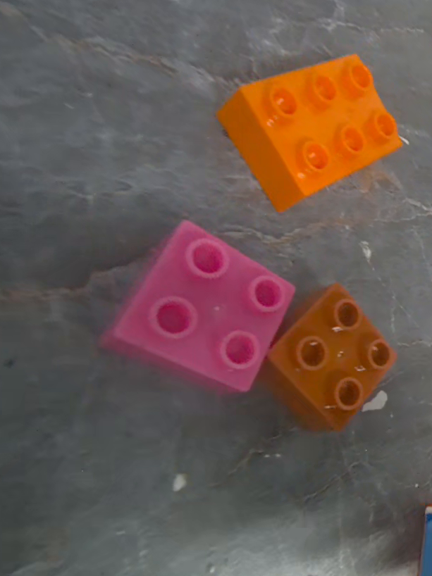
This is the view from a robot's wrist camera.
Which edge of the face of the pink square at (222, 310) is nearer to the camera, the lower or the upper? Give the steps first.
Normal (right, down, forward): (0.33, -0.18, -0.93)
Result: the lower edge
